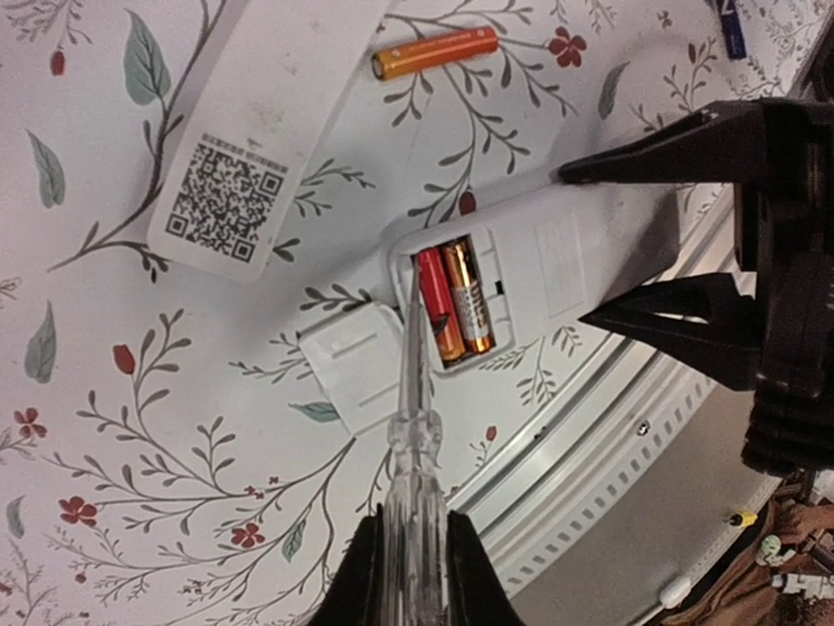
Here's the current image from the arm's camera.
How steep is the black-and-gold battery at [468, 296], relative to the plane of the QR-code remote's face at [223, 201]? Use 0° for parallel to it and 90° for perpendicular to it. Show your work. Ends: upper [455, 239]; lower [480, 354]
Axis, lower to upper (right, down, forward): x=-0.24, y=-0.89, z=-0.38
Other normal: x=0.35, y=0.34, z=-0.87
Result: 4 degrees
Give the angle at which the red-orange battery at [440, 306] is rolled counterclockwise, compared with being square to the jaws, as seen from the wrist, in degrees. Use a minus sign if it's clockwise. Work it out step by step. Ends: upper [425, 250]; lower [454, 362]
Axis, lower to upper (right, down, forward): x=-0.25, y=-0.88, z=-0.41
Fingers: x=0.00, y=-0.44, z=0.90
Result: 14
